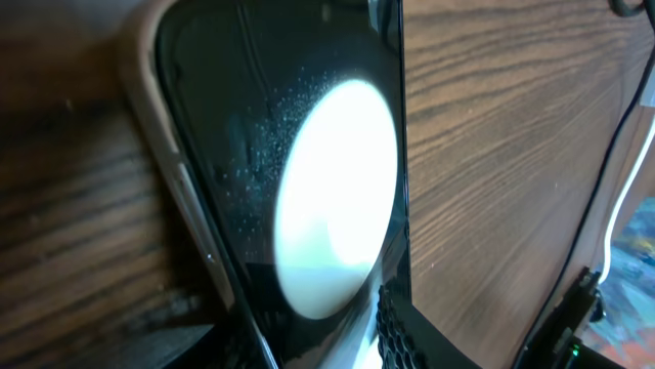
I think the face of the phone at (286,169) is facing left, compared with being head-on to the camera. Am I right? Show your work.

Normal (right, down, forward): x=0.60, y=0.20, z=-0.77
Result: No.

